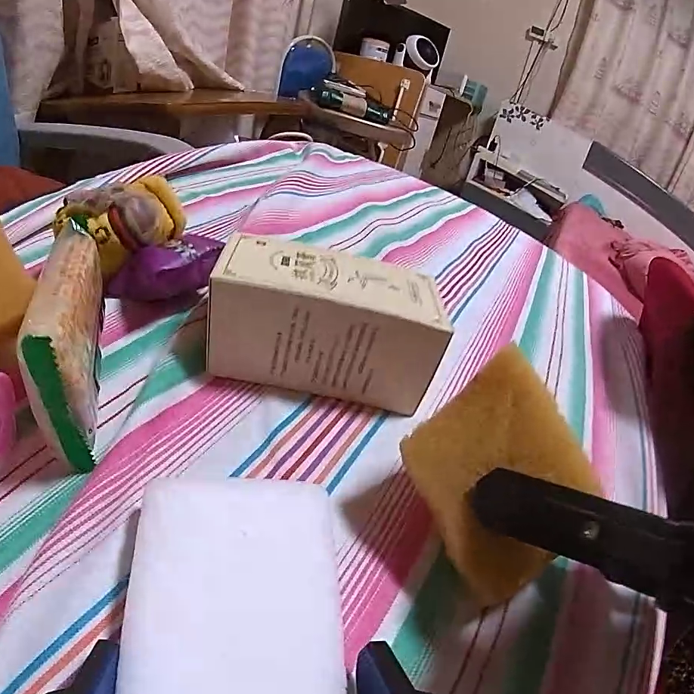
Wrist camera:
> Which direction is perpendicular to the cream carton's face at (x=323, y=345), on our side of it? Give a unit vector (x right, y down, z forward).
[0.02, 0.52, -0.85]
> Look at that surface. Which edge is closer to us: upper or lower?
the upper edge
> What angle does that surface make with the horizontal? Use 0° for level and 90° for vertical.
88°
